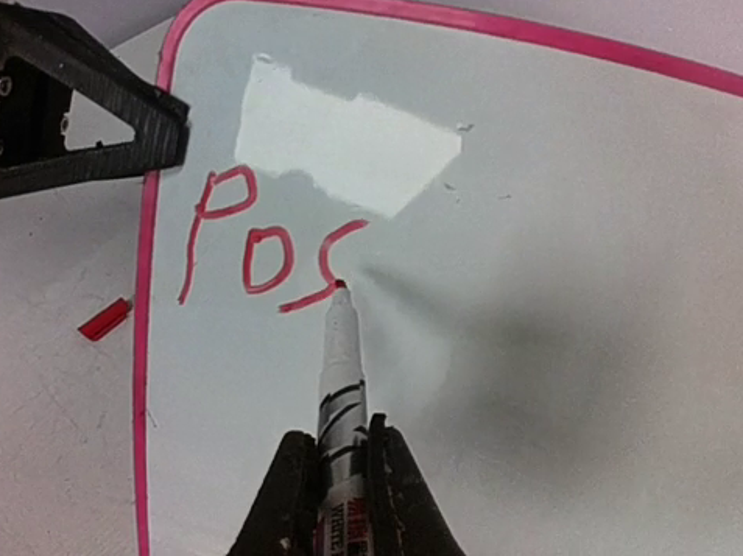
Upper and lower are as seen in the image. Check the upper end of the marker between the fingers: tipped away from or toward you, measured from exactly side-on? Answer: away from me
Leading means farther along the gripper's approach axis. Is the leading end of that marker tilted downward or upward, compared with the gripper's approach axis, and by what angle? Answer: 6° downward
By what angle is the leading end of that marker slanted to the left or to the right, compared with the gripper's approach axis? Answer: 0°
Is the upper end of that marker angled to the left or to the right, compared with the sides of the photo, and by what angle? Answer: 0°
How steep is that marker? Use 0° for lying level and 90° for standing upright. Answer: 24°
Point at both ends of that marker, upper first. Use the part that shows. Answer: (342, 281) and (342, 555)
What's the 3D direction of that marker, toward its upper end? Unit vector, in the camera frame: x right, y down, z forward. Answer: x=-0.05, y=-0.50, z=0.86
